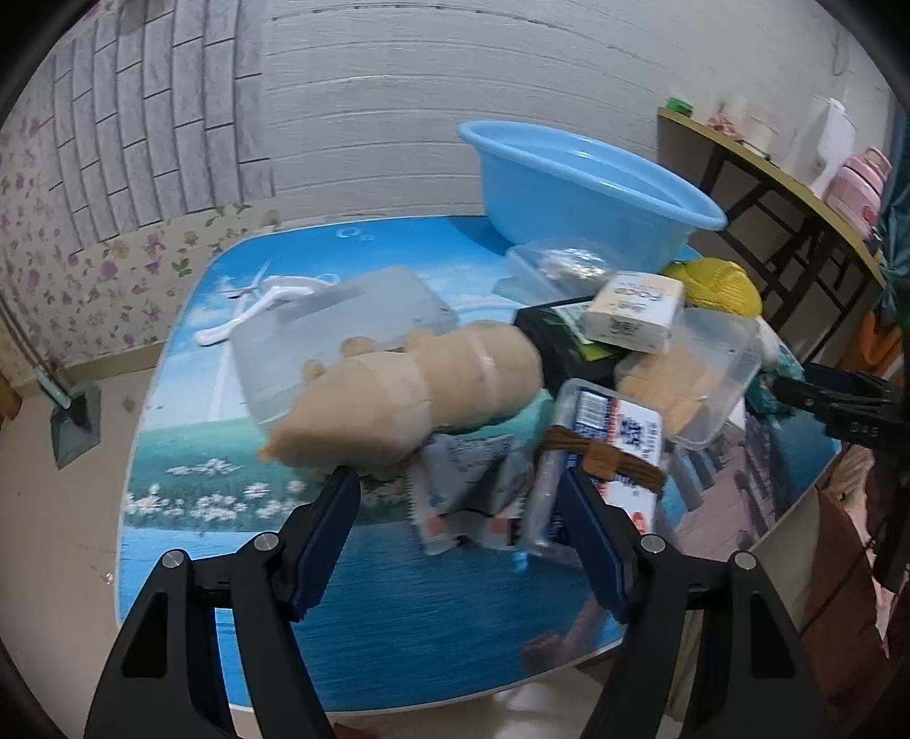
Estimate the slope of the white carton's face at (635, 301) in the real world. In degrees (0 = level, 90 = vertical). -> 22°.
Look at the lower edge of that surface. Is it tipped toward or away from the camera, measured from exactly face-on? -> Toward.
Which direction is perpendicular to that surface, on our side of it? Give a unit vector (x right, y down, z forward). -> [-0.24, -0.78, -0.58]
